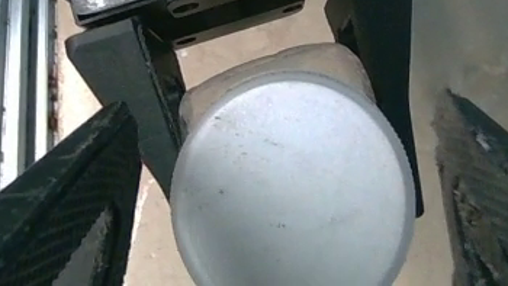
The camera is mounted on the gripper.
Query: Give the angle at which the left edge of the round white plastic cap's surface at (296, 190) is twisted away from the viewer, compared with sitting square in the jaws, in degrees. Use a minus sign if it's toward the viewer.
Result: 1
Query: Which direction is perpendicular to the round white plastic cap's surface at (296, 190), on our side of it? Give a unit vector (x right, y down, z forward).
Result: (-0.08, 0.04, -1.00)
